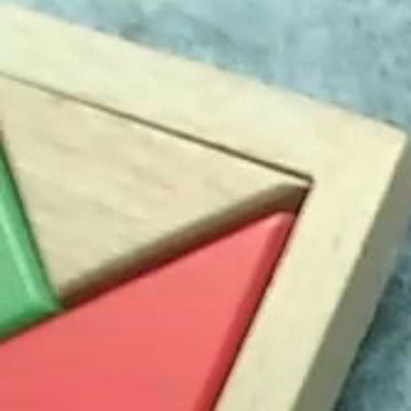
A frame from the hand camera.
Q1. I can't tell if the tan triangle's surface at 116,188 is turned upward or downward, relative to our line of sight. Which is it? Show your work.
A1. Normal (right, down, forward): (-0.49, -0.36, -0.79)
Result: Up.

